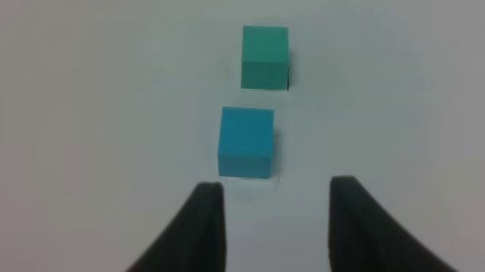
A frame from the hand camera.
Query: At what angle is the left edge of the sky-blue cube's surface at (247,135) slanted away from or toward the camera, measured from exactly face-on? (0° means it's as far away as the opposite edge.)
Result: toward by 4°
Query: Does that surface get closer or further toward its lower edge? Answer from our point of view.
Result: closer
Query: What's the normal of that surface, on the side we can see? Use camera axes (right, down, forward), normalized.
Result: (0.05, -0.47, -0.88)
